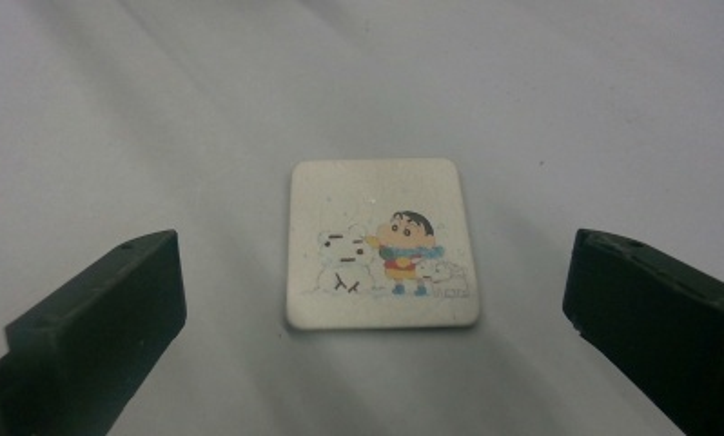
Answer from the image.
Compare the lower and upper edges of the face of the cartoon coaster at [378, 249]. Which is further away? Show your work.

Normal (right, down, forward): (0.03, -0.42, -0.91)
Result: The upper edge.

